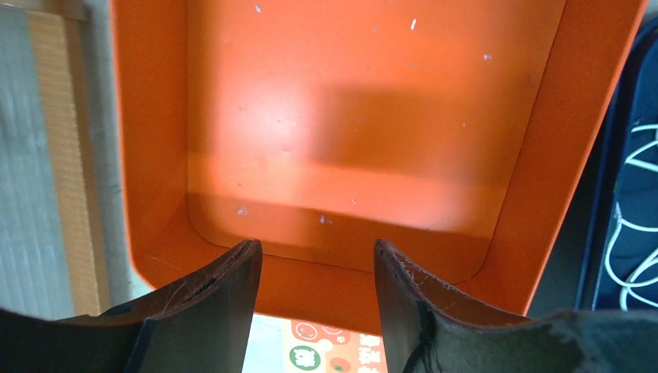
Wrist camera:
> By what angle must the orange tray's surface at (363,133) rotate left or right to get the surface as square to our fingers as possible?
Turn it right by 8 degrees.
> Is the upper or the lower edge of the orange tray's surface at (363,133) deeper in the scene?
The lower edge.
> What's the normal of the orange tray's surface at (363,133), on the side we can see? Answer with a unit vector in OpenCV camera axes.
(-0.13, 0.30, -0.94)
